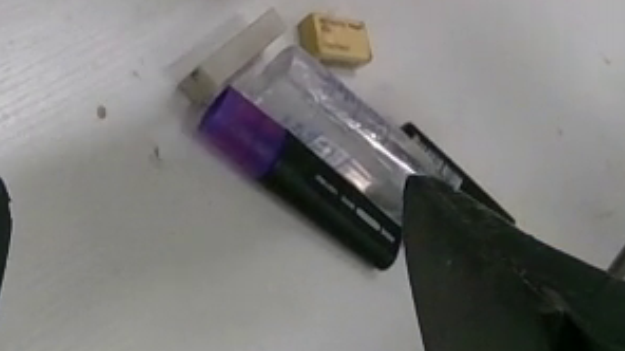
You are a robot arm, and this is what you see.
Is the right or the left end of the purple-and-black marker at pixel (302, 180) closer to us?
left
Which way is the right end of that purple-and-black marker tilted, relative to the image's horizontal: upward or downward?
down
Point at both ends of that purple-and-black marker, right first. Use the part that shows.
(398, 255) and (208, 108)
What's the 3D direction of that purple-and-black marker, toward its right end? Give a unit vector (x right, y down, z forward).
[0.74, 0.57, 0.36]
